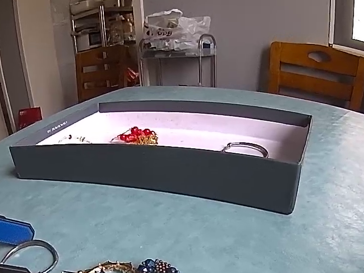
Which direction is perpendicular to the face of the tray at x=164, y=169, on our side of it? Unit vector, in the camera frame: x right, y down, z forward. x=-0.40, y=0.36, z=-0.85
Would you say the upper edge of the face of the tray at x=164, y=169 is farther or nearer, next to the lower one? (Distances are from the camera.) Nearer
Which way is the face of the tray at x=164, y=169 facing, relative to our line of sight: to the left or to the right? To the left
